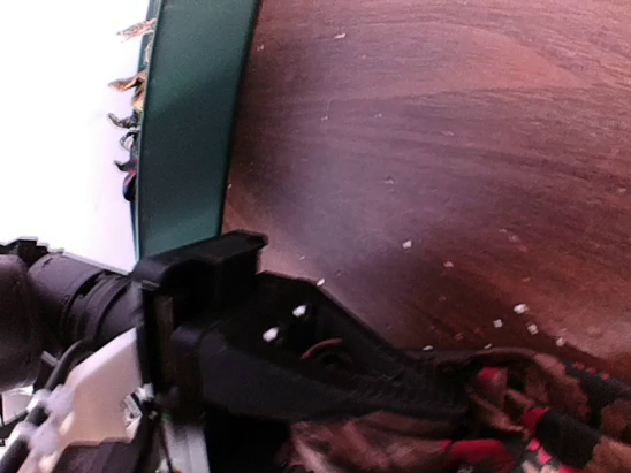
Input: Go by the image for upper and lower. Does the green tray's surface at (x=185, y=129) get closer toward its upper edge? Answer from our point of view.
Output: yes
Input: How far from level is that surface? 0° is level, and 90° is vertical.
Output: 84°
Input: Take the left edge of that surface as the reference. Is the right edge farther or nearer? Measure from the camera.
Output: farther
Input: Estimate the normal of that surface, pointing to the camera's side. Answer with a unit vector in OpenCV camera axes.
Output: x=0.53, y=0.46, z=-0.72
